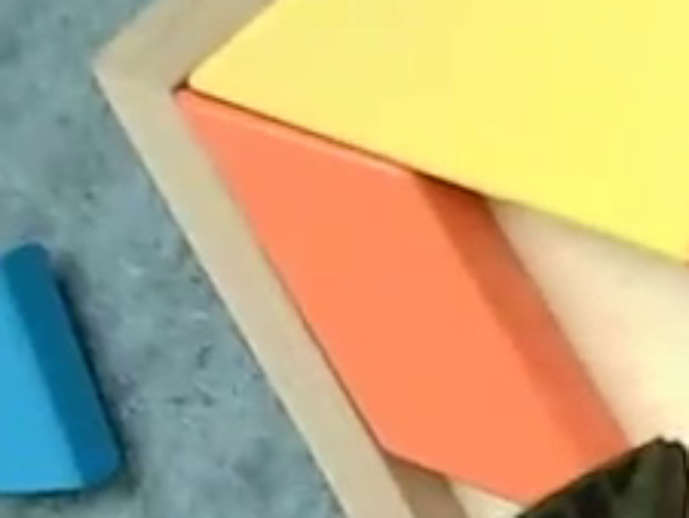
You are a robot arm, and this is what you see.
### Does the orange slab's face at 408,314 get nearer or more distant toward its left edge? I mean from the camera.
more distant

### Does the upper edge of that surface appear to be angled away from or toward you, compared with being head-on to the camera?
toward me

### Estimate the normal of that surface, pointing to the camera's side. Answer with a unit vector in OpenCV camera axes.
x=-0.66, y=0.25, z=-0.71

